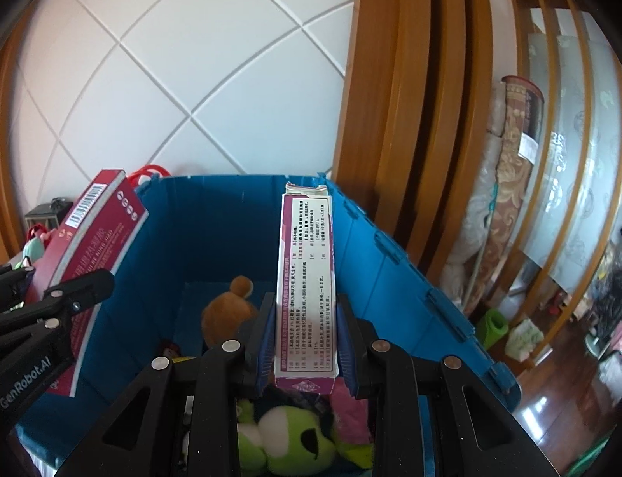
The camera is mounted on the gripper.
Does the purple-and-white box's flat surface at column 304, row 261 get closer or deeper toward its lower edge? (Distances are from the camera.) Closer
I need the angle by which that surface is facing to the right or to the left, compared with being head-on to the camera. 1° right
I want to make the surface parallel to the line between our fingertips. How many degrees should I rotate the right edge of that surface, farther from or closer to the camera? Turn it 1° closer to the camera
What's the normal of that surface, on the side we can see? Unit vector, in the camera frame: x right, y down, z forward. [0.04, -0.45, -0.89]
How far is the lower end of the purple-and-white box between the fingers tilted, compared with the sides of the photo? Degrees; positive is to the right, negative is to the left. 1
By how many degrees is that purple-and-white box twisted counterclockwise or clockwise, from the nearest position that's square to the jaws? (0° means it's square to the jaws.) 1° CCW
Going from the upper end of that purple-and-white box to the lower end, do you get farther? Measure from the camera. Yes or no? No
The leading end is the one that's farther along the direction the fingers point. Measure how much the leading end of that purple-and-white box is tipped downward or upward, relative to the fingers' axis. 47° up
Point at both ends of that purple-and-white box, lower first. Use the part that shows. column 307, row 390 and column 305, row 183
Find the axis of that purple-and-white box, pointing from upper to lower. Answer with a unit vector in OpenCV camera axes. [0.02, 0.88, -0.47]
